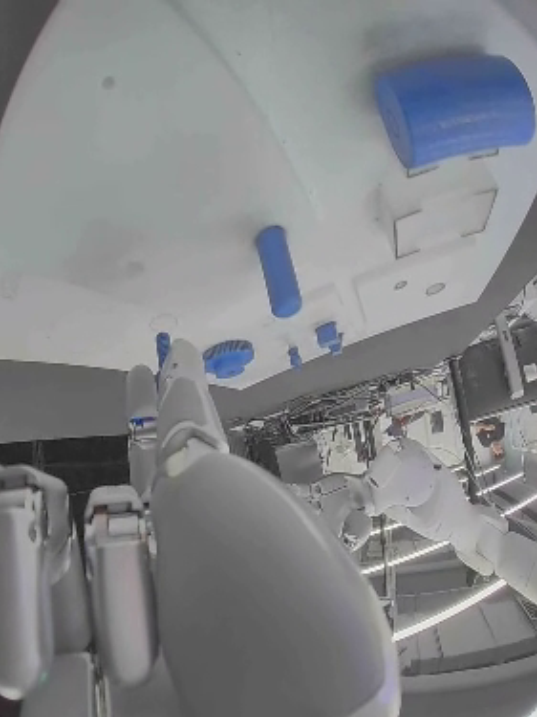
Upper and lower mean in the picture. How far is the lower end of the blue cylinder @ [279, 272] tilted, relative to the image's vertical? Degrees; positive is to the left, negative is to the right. -15
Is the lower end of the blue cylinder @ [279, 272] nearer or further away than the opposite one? nearer
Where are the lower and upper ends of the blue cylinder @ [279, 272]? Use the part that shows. [290, 316] and [266, 227]
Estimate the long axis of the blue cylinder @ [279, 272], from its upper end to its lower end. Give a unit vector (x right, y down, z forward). [0.22, 0.91, -0.35]
